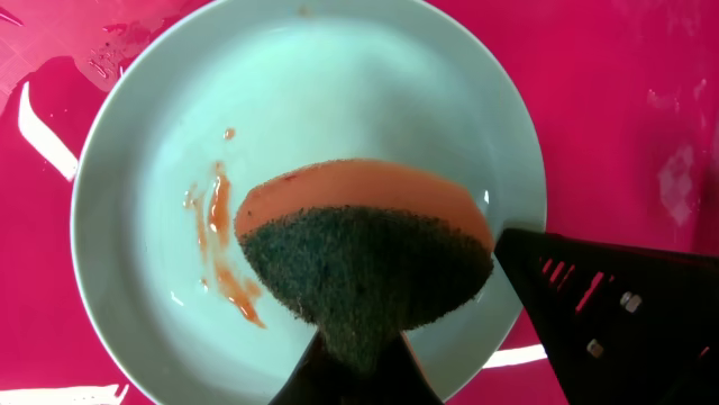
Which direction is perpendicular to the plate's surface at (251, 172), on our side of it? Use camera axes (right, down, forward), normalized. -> x=0.26, y=0.17, z=-0.95
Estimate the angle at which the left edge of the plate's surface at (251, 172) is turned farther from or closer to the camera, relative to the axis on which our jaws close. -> 15 degrees closer
